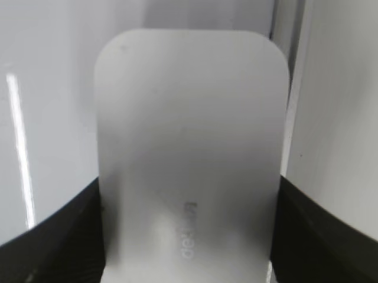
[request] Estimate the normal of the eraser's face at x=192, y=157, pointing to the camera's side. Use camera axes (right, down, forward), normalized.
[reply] (-0.01, 0.24, -0.97)
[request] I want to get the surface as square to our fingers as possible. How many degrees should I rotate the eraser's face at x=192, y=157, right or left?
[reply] turn it 2° right
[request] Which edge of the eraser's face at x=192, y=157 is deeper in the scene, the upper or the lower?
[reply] the lower edge
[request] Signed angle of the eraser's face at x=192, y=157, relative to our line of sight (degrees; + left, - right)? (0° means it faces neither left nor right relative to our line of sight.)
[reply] 0
